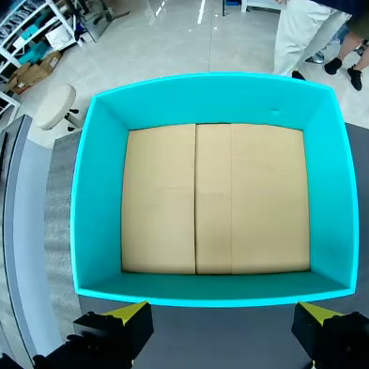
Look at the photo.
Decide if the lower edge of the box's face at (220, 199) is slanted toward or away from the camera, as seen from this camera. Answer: Toward the camera.
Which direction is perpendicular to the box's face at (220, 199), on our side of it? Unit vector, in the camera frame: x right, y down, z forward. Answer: [-0.18, -0.23, -0.96]
